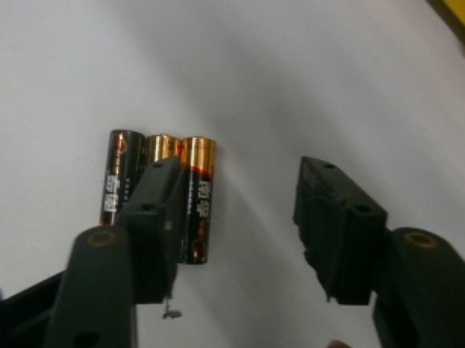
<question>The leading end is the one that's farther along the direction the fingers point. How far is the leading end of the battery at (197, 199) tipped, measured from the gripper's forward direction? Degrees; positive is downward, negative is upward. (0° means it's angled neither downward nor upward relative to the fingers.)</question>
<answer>-67</answer>
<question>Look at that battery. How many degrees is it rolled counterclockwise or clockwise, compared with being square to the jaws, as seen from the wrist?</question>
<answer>CW by 2 degrees.</answer>
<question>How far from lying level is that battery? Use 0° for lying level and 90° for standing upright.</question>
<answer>3 degrees.</answer>
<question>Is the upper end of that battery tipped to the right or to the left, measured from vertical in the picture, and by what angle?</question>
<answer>Right by 2 degrees.</answer>
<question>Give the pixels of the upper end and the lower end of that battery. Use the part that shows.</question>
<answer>(200, 136) and (195, 264)</answer>
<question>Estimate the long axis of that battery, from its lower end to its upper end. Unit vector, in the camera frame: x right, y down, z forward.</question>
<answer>(0.04, -1.00, 0.07)</answer>
